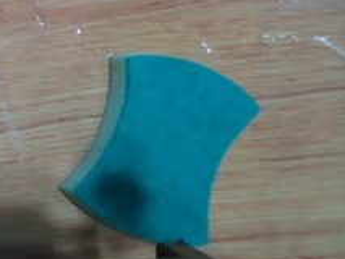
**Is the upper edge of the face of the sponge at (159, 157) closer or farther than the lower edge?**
Closer.

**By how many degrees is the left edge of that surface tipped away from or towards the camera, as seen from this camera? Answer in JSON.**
{"direction": "towards", "degrees": 14}

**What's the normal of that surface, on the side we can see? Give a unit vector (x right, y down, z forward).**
[0.26, 0.11, -0.96]

